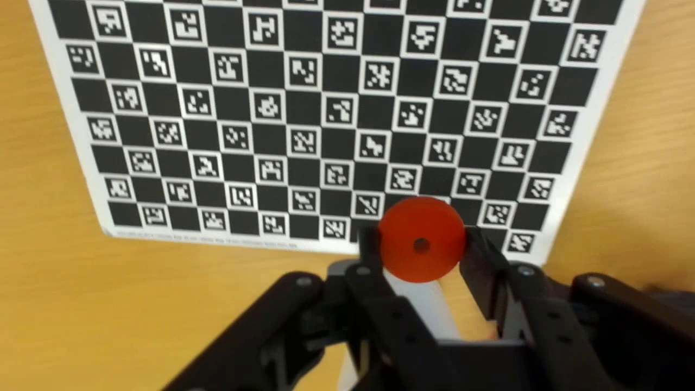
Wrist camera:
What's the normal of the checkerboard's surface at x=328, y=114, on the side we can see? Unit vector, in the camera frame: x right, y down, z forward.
(-0.07, 0.50, -0.87)
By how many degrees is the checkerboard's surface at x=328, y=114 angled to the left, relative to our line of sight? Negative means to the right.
7
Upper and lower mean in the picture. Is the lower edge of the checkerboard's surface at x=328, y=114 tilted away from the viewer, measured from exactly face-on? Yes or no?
Yes
